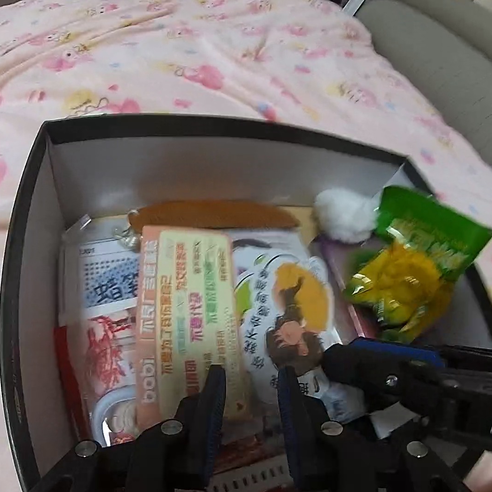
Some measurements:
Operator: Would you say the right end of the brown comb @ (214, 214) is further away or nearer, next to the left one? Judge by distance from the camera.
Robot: further away
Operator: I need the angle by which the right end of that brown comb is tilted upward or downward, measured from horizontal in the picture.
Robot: down by 2°
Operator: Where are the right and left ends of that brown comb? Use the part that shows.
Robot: (299, 220) and (129, 214)
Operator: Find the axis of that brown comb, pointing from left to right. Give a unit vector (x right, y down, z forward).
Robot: (0.94, 0.02, 0.35)
